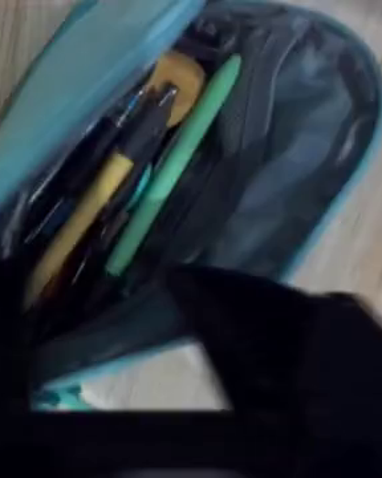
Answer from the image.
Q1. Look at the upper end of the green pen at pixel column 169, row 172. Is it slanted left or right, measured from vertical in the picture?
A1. right

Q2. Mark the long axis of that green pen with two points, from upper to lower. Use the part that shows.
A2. column 238, row 55 and column 110, row 275

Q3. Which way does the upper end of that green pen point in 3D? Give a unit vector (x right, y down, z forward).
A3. [0.49, -0.87, -0.03]

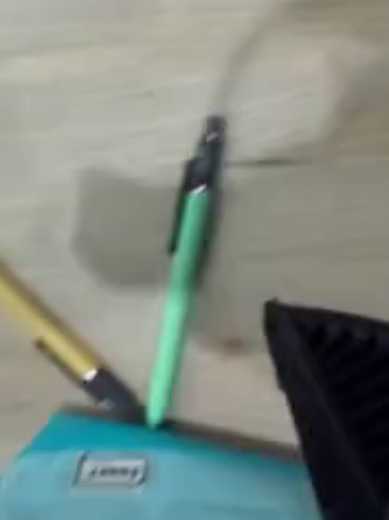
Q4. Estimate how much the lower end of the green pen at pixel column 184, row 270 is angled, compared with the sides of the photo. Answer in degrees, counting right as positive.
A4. -10

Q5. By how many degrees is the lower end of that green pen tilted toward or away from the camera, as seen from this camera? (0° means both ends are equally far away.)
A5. away by 11°

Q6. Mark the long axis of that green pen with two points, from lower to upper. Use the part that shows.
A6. column 155, row 425 and column 212, row 116

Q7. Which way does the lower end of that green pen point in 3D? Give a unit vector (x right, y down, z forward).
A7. [-0.18, 0.97, 0.17]

